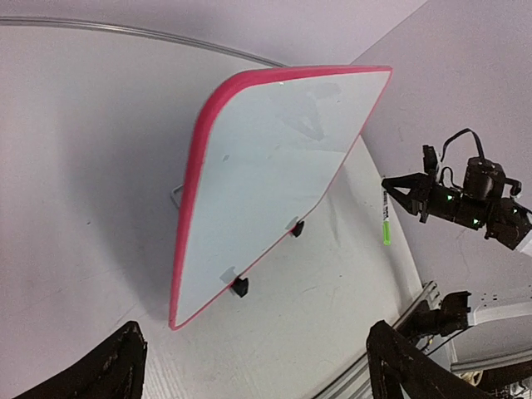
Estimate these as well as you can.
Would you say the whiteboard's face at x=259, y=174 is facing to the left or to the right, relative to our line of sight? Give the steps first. Normal (right, down, forward): [0.76, 0.59, -0.28]
Result: To the right
